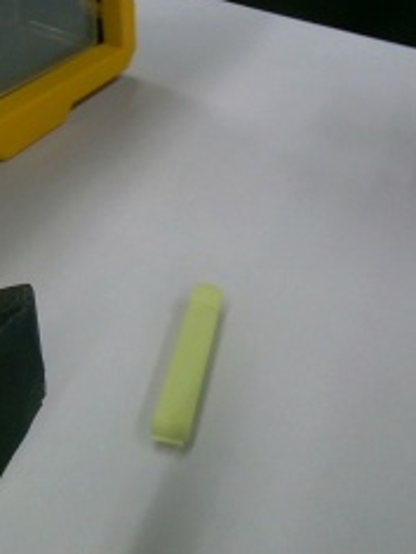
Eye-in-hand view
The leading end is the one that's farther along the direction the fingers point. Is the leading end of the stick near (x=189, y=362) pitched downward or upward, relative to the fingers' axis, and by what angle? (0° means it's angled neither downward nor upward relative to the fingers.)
up by 29°
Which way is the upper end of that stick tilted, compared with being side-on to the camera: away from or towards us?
away
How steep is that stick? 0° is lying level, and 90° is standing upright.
1°
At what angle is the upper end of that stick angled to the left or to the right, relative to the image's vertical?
right by 15°
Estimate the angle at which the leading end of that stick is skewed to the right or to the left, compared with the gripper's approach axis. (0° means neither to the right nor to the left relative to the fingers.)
right by 11°
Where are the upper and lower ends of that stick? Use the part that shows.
(x=210, y=285) and (x=168, y=444)
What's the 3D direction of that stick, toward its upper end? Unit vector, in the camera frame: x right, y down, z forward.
[0.19, -0.72, 0.66]
